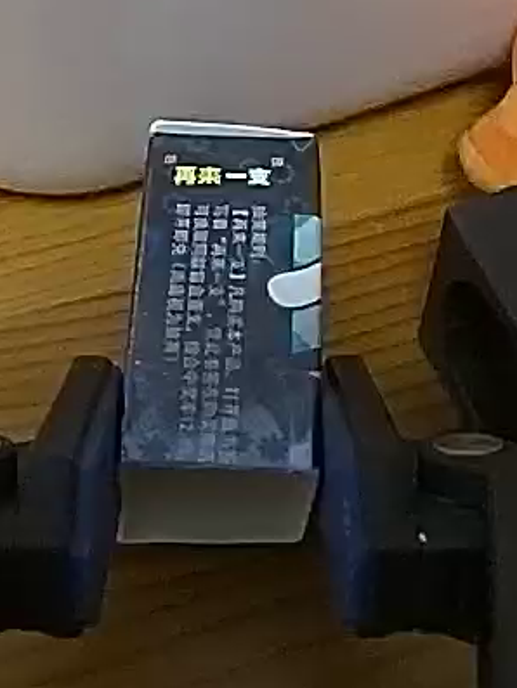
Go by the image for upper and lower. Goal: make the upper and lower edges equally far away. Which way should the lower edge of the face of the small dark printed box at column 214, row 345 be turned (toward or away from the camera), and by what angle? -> Turn it away from the camera by 33 degrees.
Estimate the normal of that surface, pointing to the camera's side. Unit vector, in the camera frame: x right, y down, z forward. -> (0.02, -0.55, -0.83)
